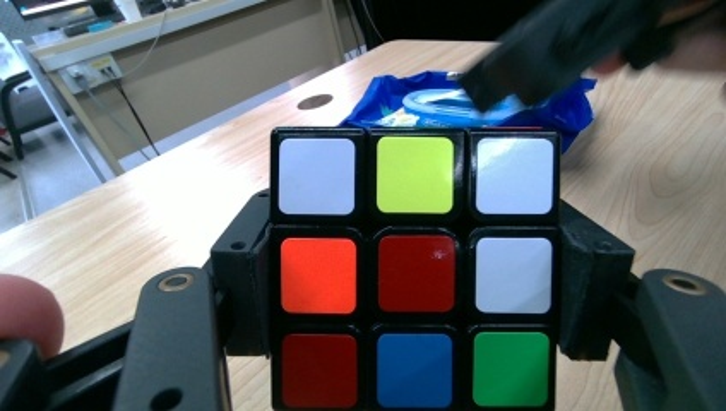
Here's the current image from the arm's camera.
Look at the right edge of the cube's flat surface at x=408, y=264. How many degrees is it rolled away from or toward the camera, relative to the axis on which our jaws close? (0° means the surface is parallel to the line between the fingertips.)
toward the camera by 3 deg
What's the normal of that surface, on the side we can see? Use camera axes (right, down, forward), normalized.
x=-0.05, y=-0.02, z=-1.00
